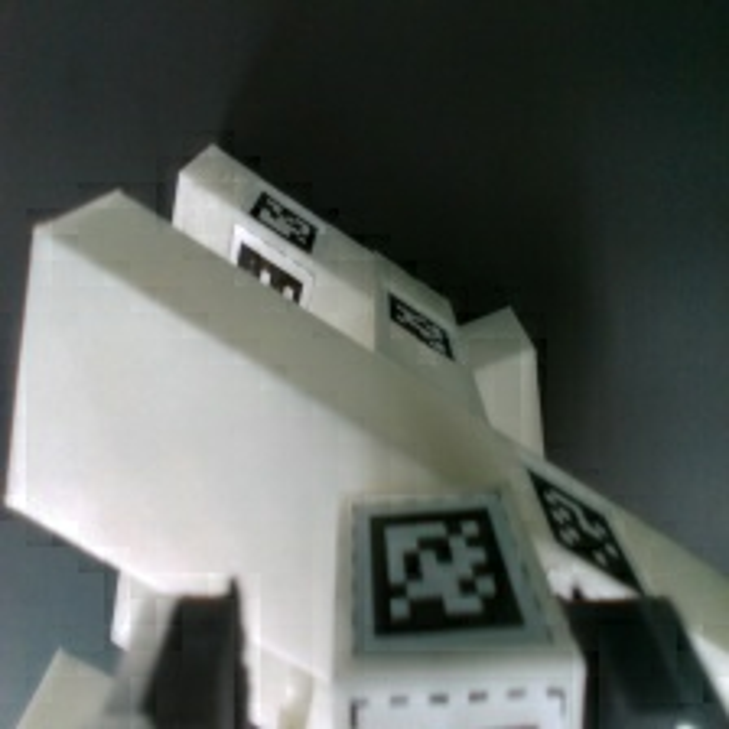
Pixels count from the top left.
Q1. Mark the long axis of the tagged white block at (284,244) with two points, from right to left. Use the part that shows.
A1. (381,303) and (179,178)

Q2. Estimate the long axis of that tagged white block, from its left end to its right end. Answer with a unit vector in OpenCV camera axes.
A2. [0.94, 0.32, 0.13]

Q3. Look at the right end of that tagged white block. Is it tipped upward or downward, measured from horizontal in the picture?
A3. Downward

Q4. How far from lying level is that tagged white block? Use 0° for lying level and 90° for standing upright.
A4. 2 degrees

